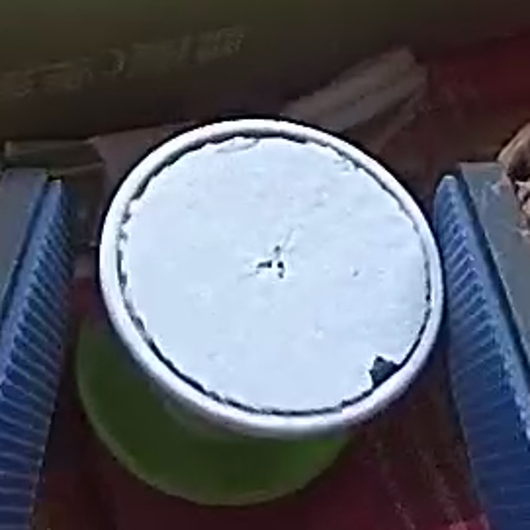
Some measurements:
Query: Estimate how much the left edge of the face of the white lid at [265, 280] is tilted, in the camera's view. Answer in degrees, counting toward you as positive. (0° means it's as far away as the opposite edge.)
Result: 7
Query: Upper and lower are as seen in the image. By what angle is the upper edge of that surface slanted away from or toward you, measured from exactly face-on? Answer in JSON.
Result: {"direction": "away", "degrees": 23}
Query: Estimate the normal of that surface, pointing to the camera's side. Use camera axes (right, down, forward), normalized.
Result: [0.12, -0.39, -0.91]
